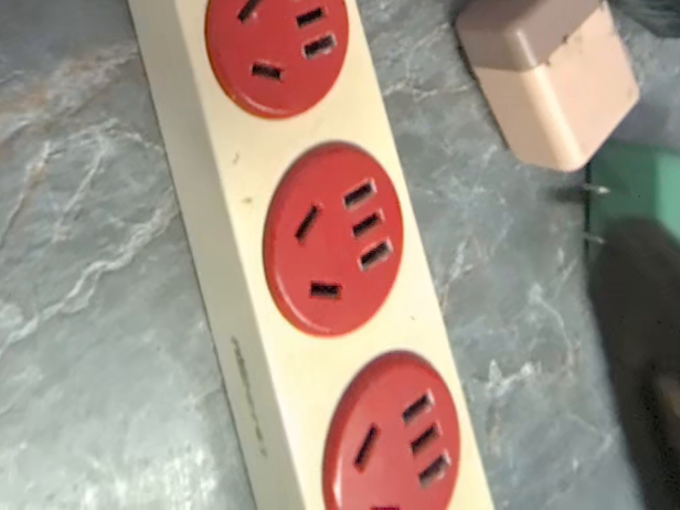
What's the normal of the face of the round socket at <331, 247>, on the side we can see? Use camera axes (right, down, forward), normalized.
x=0.56, y=0.21, z=-0.80
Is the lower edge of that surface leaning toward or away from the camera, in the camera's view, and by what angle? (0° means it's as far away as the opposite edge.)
Away from the camera by 15 degrees
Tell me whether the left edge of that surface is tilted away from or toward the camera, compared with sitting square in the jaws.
Toward the camera
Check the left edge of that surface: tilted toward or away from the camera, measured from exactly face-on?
Toward the camera
